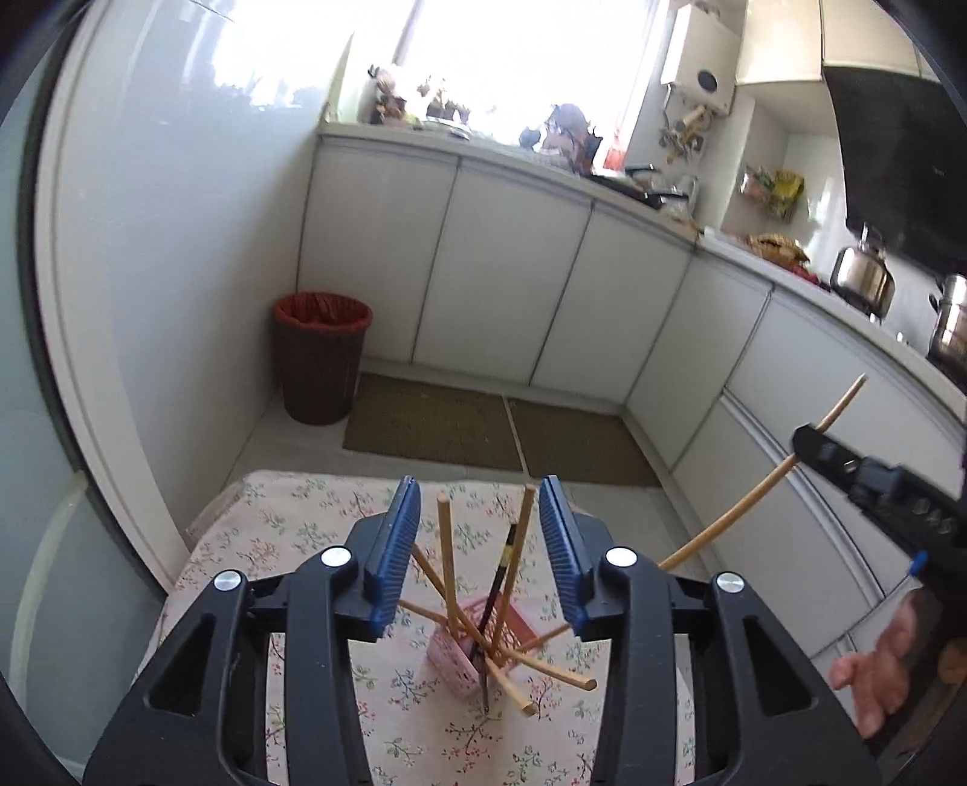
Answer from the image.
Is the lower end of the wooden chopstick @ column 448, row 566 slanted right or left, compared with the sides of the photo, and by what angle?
Right by 4 degrees
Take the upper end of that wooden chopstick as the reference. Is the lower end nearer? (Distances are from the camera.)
No
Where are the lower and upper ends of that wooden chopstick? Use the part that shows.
column 453, row 637 and column 444, row 494
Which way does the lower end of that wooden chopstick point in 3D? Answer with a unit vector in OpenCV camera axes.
(0.00, 0.96, 0.26)
